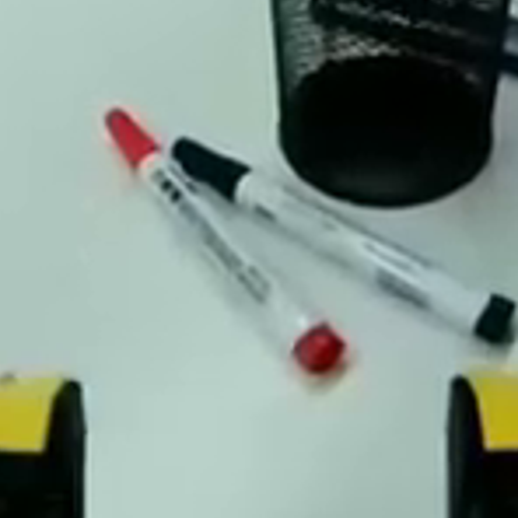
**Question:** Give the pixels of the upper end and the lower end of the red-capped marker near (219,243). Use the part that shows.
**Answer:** (108,112) and (336,370)

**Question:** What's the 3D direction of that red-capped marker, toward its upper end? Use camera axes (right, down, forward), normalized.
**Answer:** x=-0.59, y=-0.64, z=0.49

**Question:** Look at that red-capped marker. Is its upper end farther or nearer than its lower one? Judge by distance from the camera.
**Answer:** Farther

